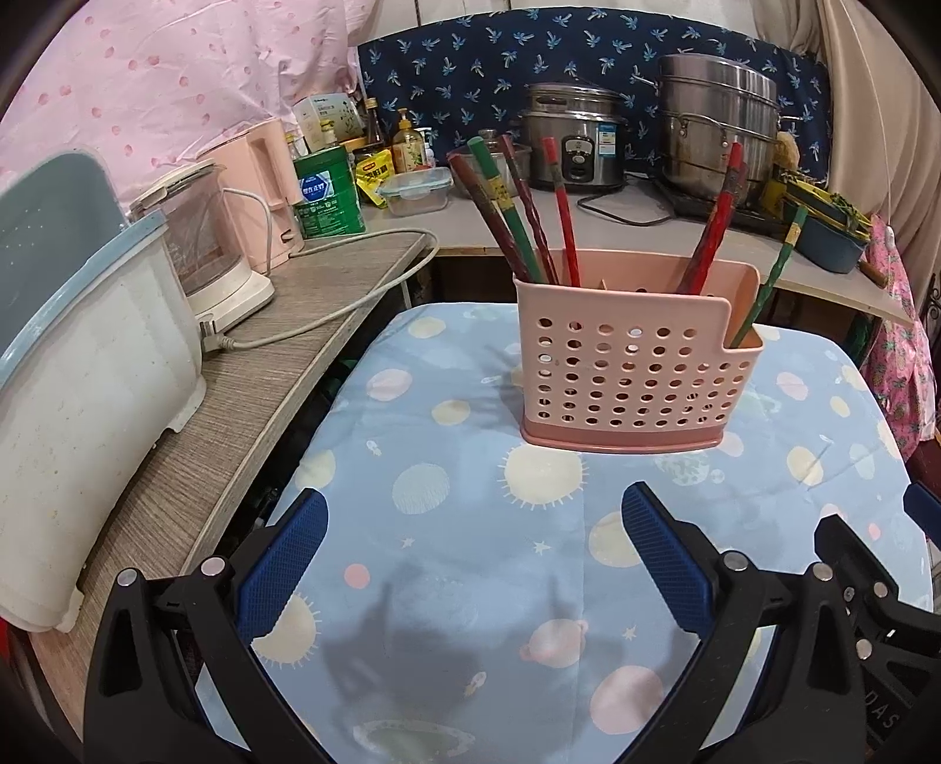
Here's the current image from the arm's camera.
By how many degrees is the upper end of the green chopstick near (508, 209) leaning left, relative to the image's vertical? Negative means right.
25
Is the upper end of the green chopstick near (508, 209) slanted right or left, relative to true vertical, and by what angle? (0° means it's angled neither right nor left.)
16 degrees left.
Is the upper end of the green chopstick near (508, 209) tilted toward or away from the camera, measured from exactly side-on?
Toward.
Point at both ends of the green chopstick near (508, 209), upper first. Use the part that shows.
(473, 137) and (540, 284)
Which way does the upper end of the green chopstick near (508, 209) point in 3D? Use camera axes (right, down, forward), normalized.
(-0.40, -0.43, -0.81)
